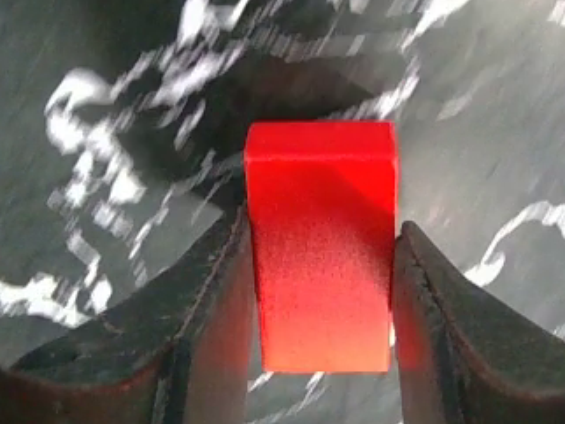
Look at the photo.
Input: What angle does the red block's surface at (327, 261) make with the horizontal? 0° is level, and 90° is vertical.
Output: 9 deg
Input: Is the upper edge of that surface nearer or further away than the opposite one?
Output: nearer
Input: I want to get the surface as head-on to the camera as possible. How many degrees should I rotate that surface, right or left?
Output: turn it 3 deg right
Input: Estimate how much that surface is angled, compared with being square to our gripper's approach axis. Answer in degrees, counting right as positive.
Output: -2
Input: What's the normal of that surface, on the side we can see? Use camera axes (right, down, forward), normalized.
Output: [-0.10, 0.56, -0.82]
